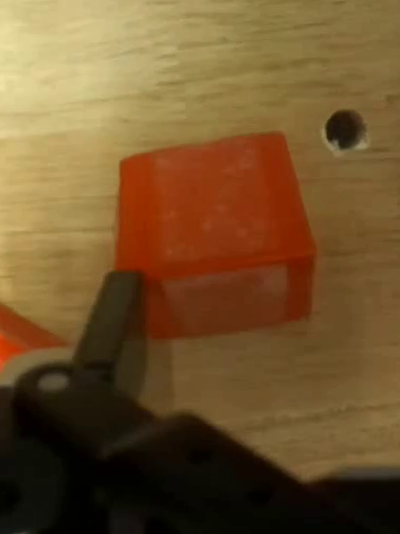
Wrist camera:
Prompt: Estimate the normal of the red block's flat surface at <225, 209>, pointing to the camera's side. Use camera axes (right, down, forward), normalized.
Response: x=-0.10, y=-0.57, z=-0.82

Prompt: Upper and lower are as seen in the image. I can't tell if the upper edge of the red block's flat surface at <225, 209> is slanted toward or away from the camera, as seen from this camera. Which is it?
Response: Away from the camera.

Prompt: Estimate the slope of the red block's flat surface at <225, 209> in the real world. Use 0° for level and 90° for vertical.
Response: 45 degrees.

